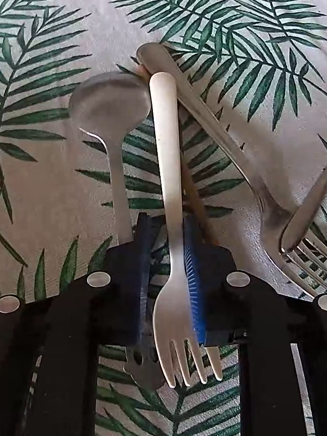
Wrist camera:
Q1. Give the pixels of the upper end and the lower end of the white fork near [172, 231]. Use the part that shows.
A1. [166, 72] and [178, 387]

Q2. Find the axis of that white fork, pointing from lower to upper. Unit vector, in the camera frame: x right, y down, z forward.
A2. x=-0.03, y=-0.99, z=0.14

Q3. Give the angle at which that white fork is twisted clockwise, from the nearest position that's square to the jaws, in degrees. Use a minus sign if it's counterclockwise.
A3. -2

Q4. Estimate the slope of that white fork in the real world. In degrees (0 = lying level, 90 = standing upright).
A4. 4°

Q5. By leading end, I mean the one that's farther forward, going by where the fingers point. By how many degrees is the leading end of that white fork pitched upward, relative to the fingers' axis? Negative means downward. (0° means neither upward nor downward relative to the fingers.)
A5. 53

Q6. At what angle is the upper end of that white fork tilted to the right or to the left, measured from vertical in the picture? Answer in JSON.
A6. {"direction": "left", "degrees": 2}

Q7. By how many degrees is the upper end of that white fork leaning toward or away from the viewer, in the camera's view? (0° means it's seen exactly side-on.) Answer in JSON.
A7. {"direction": "away", "degrees": 8}

